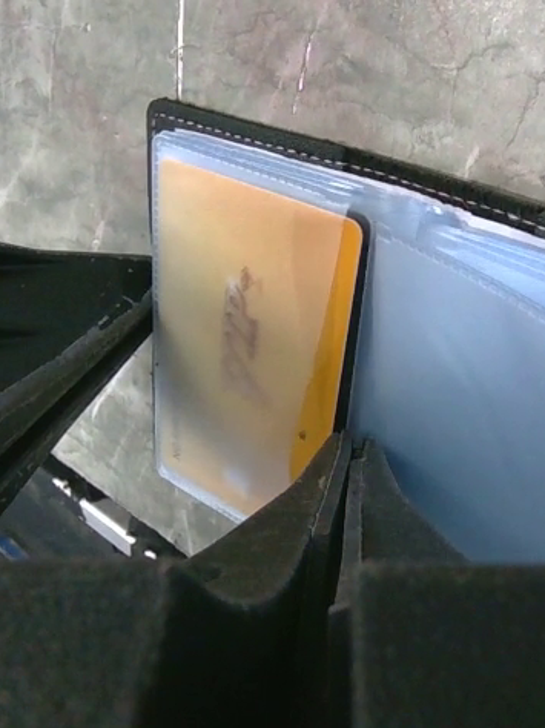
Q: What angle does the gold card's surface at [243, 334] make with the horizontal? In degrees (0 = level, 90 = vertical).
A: 3 deg
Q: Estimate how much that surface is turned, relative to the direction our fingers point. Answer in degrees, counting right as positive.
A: -34
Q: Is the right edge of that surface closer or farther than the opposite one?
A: closer
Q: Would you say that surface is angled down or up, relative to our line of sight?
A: down
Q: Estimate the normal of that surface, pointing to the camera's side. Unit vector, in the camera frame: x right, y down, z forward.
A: x=-0.63, y=0.32, z=-0.71
